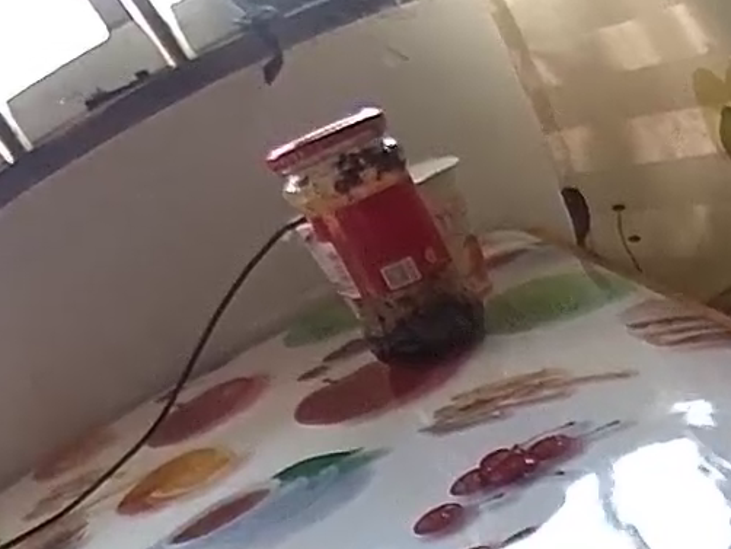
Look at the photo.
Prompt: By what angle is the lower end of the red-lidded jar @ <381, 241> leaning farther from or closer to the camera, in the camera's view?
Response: farther from the camera by 9 degrees

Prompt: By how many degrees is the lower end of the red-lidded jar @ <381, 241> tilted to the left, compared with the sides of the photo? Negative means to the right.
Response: -30

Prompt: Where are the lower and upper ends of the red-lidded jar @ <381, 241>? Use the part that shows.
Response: <444, 357> and <314, 129>

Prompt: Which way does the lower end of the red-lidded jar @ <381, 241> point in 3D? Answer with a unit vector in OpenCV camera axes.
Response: [0.45, 0.87, 0.18]

